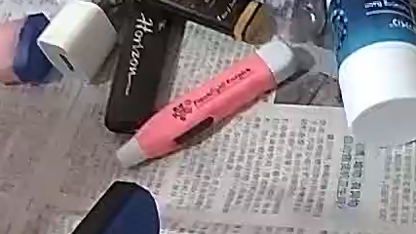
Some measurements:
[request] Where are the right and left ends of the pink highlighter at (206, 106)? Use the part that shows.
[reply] (294, 50) and (119, 163)
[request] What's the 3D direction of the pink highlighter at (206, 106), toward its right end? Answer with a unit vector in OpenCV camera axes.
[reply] [0.84, -0.54, 0.06]
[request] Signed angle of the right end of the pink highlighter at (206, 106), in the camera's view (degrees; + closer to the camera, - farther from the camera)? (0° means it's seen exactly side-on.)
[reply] -4
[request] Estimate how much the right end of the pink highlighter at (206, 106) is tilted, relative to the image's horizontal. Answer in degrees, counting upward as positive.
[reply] 33
